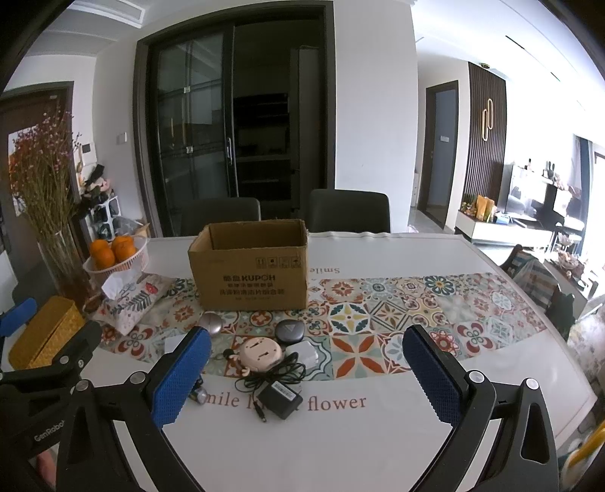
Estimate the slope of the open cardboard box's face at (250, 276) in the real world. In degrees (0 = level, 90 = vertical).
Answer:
89 deg.
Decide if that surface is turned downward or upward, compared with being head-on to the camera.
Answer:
Down.
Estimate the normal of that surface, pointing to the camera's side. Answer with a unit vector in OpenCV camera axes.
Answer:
x=0.07, y=0.47, z=-0.88
